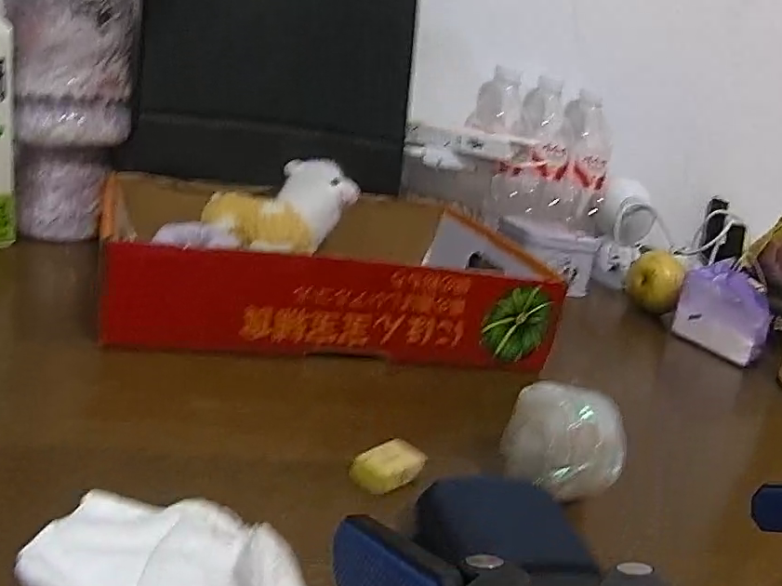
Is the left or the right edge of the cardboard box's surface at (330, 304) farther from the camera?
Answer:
the right edge
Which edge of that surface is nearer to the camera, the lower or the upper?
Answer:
the upper edge
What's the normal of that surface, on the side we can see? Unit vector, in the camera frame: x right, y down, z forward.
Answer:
x=0.33, y=0.39, z=-0.86
